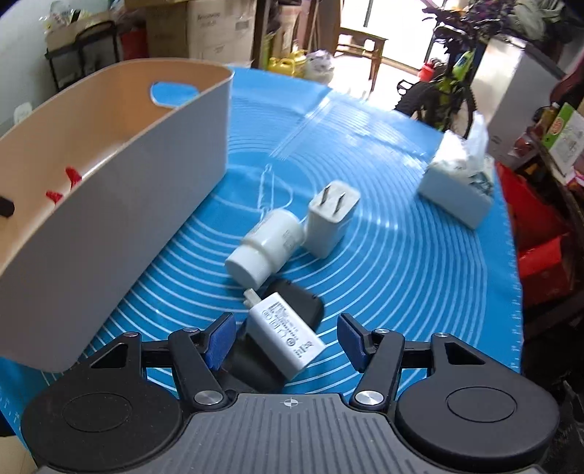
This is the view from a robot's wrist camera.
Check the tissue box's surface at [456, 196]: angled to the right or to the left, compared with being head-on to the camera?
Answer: left
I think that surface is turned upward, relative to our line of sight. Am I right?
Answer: no
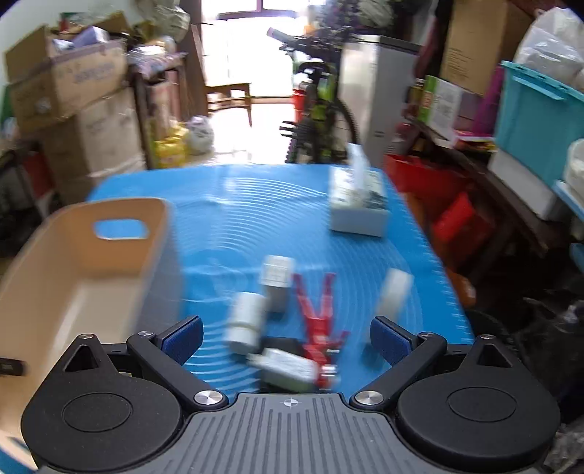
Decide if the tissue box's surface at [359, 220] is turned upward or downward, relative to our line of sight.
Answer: down
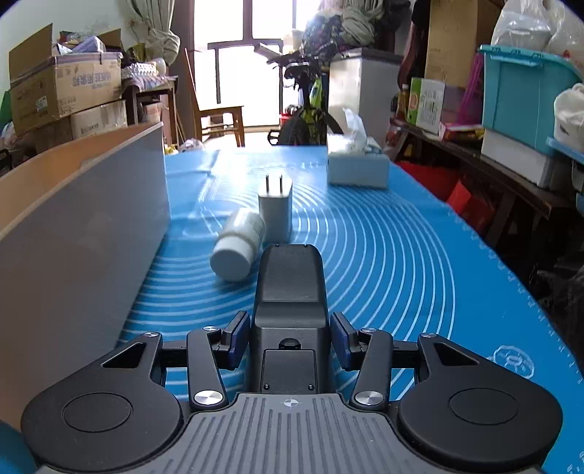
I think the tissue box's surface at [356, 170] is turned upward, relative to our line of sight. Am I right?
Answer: no
